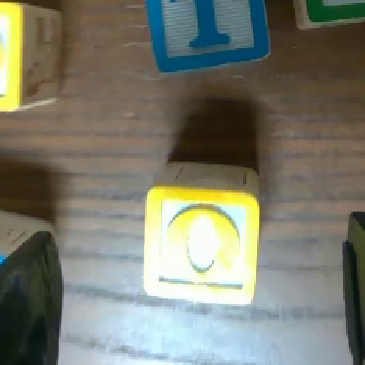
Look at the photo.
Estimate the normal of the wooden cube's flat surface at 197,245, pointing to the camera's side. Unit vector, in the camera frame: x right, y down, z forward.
x=-0.12, y=0.26, z=-0.96
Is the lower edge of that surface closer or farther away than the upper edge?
Farther away
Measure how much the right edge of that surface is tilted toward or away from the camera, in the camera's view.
Toward by 6°
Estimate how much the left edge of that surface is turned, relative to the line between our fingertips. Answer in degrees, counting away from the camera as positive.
6
